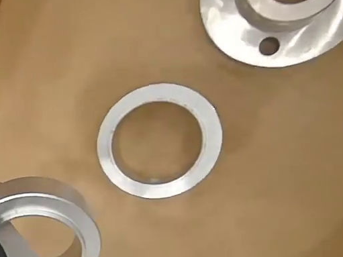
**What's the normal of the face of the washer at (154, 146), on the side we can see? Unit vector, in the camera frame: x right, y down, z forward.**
[-0.03, 0.08, -1.00]

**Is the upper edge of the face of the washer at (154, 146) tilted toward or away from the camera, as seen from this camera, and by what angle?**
7 degrees toward.

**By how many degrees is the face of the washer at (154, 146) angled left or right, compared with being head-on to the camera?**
4 degrees left.

